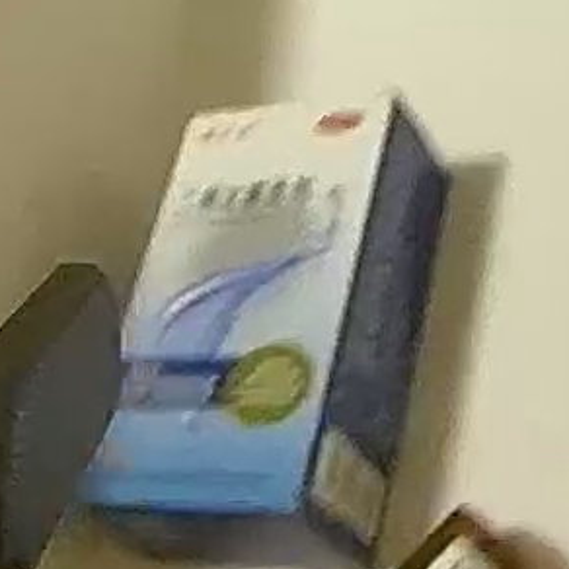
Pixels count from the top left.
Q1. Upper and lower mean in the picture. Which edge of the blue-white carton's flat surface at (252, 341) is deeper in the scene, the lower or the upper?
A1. Upper

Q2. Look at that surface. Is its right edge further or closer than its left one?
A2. Closer

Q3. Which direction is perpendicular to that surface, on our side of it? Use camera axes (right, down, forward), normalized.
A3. x=-0.43, y=-0.52, z=-0.74

